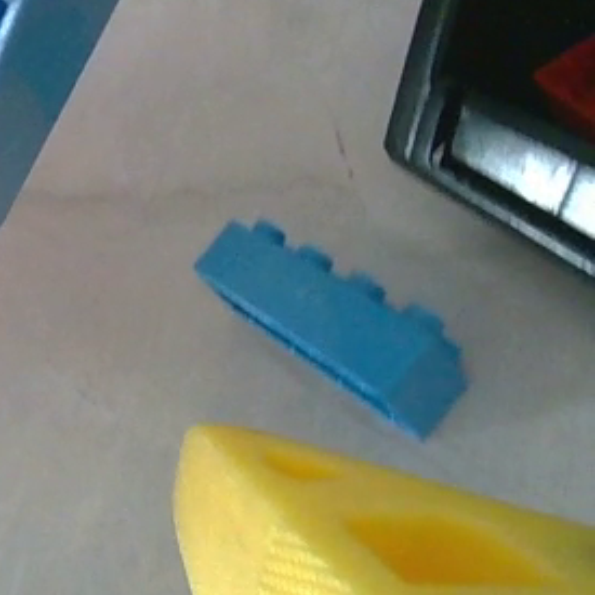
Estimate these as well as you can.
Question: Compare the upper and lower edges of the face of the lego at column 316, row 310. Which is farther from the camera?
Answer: Upper.

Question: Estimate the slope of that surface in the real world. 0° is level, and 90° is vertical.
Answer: 0 deg.

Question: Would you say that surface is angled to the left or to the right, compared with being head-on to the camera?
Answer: Left.

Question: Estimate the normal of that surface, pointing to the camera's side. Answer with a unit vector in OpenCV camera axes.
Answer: [-0.33, -0.40, -0.85]

